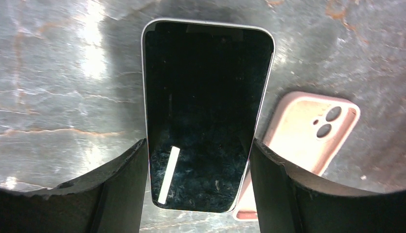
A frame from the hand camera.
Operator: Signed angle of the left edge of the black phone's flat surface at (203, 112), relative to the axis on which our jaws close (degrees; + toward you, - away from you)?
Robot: 1
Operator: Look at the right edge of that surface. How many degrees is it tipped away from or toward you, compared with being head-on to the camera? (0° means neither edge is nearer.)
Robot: 1° away from me
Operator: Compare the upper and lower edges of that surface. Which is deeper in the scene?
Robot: the lower edge
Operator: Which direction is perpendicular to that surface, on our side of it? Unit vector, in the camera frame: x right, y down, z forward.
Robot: (0.02, 0.45, -0.89)
